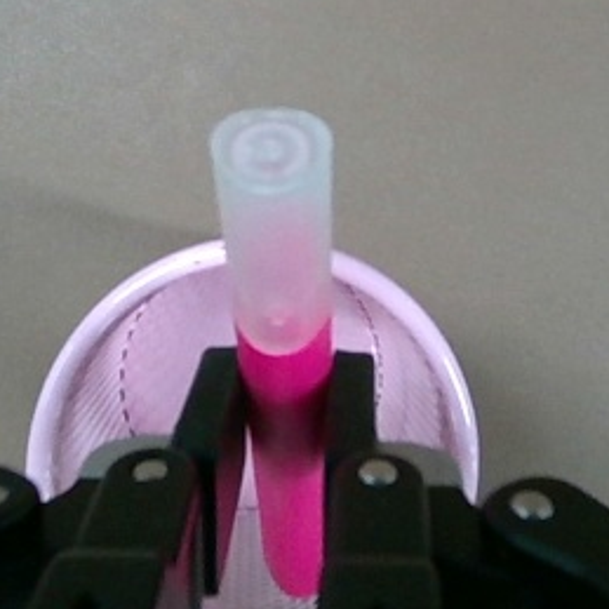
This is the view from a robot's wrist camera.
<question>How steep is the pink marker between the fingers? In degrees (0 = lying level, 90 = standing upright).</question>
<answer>43°.</answer>
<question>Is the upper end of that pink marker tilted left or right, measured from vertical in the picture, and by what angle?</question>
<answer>Left by 2°.</answer>
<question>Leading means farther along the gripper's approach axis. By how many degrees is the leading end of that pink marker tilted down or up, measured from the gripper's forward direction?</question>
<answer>Down by 58°.</answer>
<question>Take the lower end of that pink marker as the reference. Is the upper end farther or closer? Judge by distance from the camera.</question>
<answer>Closer.</answer>
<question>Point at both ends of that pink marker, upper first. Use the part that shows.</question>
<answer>[279, 109] and [294, 597]</answer>
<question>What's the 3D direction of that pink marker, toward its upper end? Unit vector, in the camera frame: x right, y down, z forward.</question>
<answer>[-0.01, -0.65, -0.76]</answer>
